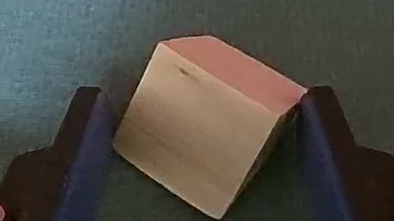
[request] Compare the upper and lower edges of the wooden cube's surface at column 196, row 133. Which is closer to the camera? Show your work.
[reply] Normal (right, down, forward): [-0.40, 0.32, -0.86]
Result: upper
